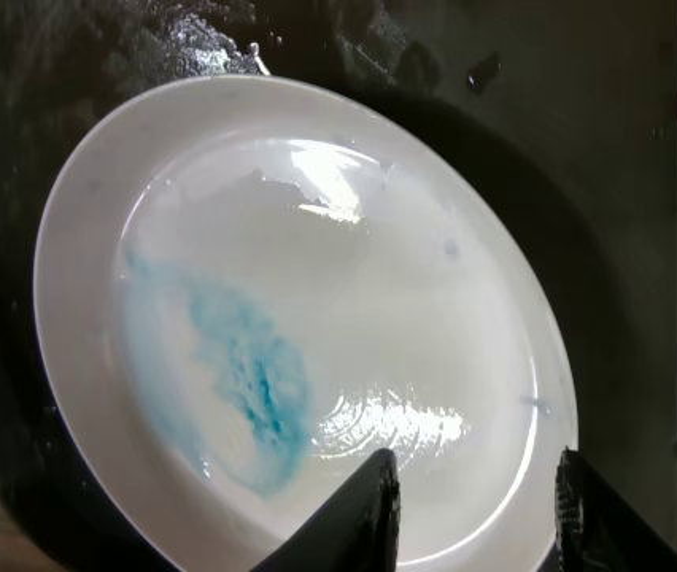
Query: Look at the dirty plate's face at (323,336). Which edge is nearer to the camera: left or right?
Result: the right edge
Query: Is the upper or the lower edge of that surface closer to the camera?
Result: the upper edge
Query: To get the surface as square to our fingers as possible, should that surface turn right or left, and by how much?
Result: turn it right by 16°
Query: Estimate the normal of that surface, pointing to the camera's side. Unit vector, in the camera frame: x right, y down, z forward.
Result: [-0.50, 0.27, -0.82]
